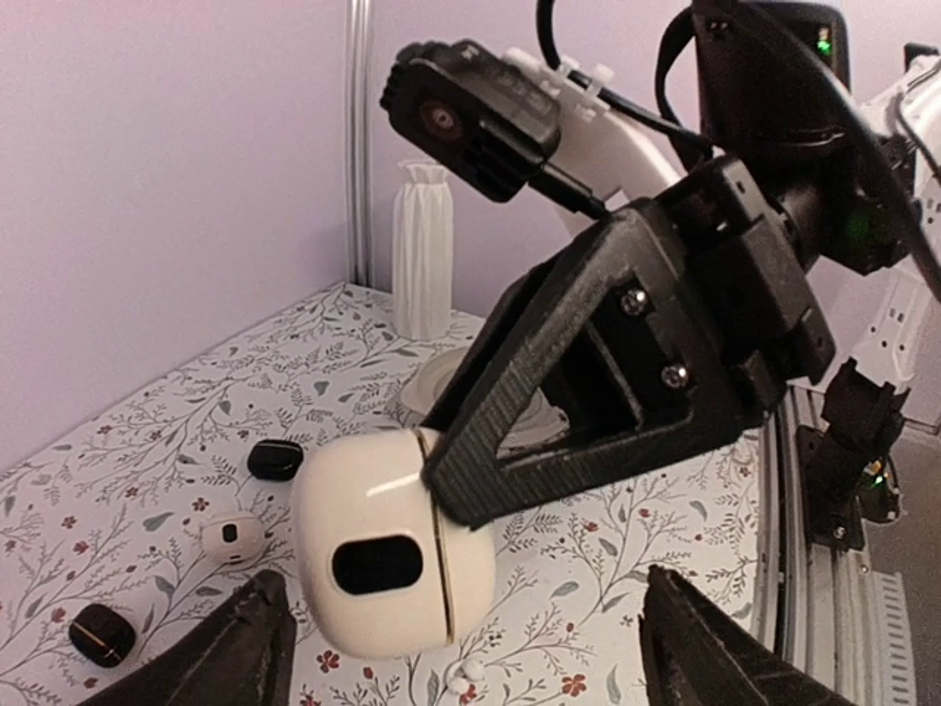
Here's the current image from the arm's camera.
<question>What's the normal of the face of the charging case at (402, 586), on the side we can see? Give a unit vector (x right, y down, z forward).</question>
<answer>x=0.27, y=-0.08, z=-0.96</answer>
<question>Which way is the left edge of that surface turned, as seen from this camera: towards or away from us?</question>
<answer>Towards</answer>
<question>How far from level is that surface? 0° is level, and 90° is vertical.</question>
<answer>56 degrees</answer>
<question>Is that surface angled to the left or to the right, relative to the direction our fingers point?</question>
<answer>Right</answer>
